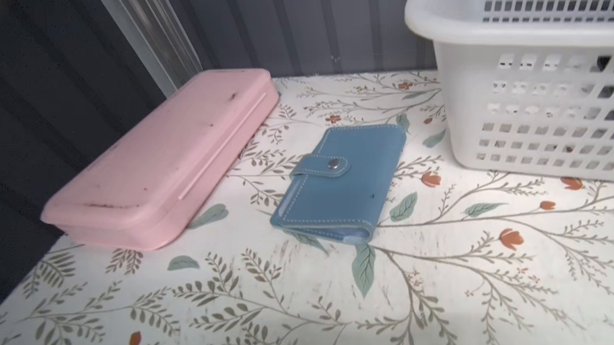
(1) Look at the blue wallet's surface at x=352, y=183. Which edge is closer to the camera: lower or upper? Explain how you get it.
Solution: Normal (right, down, forward): (-0.35, -0.75, -0.56)
Result: The lower edge
